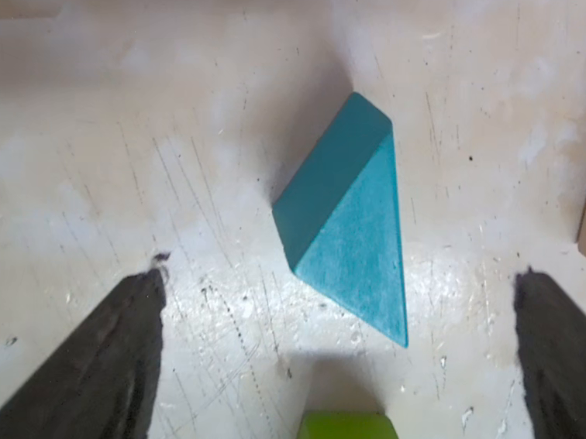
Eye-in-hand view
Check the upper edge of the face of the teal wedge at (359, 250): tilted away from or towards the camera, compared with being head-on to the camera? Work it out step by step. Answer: Normal (right, down, forward): [0.19, 0.44, -0.88]
Result: towards the camera
